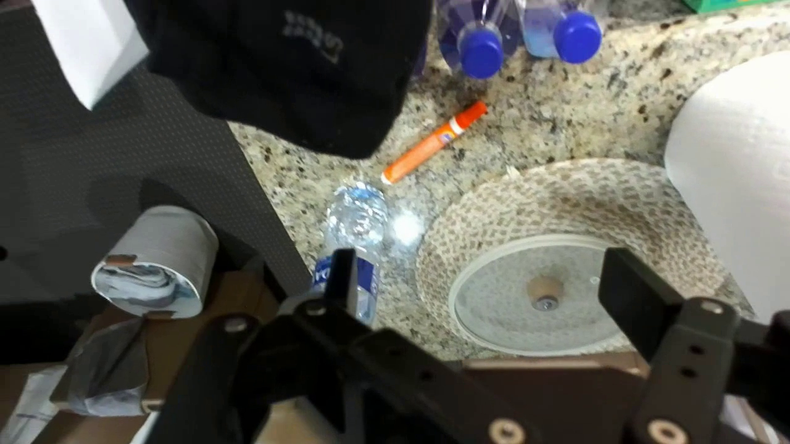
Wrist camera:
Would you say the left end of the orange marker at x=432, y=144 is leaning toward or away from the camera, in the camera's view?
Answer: away
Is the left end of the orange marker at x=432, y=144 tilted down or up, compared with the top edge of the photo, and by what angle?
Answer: down by 37 degrees
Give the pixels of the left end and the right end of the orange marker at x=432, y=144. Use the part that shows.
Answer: x=382, y=181 and x=484, y=104
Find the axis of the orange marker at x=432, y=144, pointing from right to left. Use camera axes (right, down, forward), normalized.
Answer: x=-0.69, y=0.47, z=0.55
